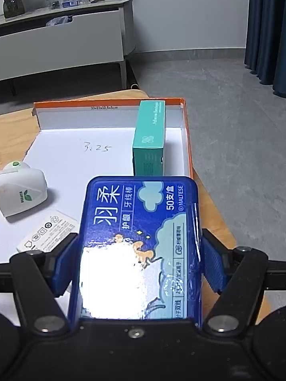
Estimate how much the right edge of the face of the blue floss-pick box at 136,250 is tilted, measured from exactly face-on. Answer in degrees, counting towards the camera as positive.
4
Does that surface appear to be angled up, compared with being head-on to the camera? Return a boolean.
True
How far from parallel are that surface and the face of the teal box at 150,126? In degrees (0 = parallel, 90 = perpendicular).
14°
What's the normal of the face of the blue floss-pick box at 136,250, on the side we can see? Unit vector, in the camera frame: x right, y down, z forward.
[-0.05, -0.52, -0.85]
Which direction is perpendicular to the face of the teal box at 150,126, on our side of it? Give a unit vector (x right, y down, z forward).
[-0.06, -0.71, -0.71]
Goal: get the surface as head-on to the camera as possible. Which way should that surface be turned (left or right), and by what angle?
Turn it 5° right
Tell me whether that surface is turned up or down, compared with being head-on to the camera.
Up
